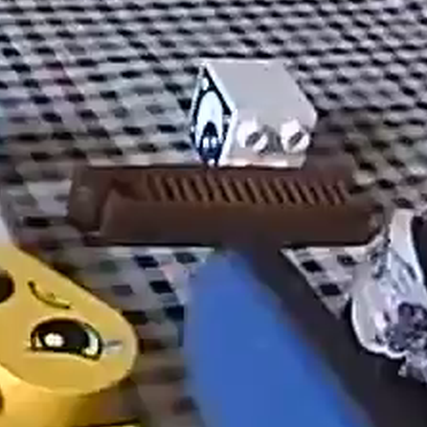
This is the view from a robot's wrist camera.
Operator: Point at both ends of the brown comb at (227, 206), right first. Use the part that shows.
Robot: (385, 210) and (68, 198)
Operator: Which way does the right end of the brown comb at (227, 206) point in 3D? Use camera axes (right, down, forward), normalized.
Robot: x=0.93, y=0.06, z=0.35
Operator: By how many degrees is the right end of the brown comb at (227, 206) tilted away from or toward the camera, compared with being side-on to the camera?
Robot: away from the camera by 22 deg
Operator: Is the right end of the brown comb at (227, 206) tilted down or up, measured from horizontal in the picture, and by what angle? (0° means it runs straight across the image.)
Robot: down by 2 deg
